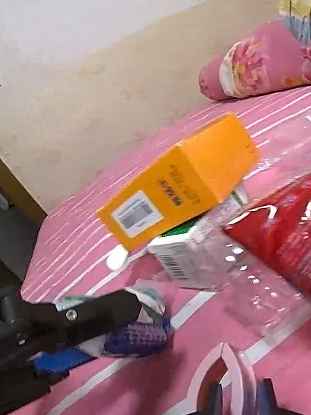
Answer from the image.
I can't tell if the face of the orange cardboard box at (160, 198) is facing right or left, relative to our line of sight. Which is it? left
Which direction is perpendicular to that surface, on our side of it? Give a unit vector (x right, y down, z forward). [-0.57, 0.50, -0.65]
